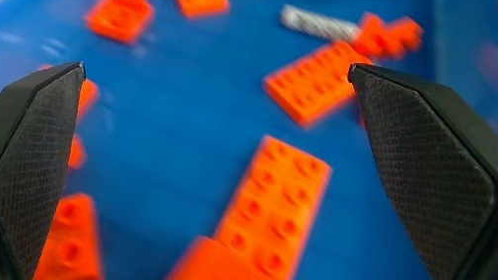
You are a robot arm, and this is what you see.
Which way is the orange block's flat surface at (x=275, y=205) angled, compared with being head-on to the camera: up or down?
Up
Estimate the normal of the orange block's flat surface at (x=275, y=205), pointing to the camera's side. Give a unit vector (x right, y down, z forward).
[0.13, -0.58, -0.81]
